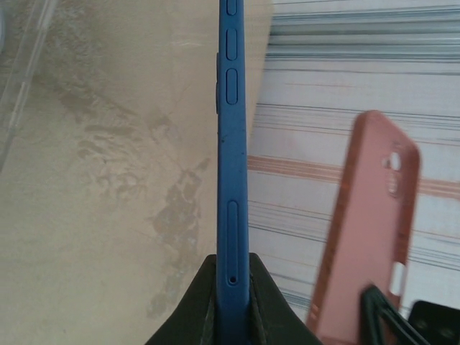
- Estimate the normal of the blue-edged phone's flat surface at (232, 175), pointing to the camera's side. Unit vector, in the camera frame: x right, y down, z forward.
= [0.04, -0.23, -0.97]
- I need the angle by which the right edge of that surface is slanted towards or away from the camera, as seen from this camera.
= away by 3°
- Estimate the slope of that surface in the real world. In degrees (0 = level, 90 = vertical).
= 71°
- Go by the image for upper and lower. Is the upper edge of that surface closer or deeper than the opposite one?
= deeper
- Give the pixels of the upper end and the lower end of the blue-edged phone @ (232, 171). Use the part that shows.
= (230, 0) and (234, 344)
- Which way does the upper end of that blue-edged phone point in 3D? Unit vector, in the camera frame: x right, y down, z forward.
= [-0.01, -0.97, 0.22]
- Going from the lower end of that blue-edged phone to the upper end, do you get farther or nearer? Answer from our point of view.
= farther
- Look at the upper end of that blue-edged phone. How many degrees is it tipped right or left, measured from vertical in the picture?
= left by 1°
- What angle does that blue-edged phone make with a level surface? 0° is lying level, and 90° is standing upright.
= 13°
